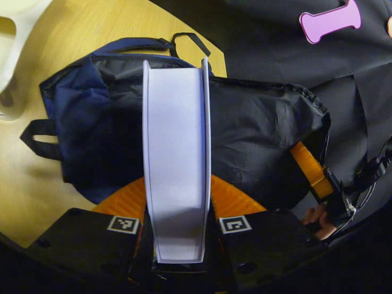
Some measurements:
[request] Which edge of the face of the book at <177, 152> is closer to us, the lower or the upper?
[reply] upper
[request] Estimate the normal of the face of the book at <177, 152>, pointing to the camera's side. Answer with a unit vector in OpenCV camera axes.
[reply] [0.12, 0.11, -0.99]
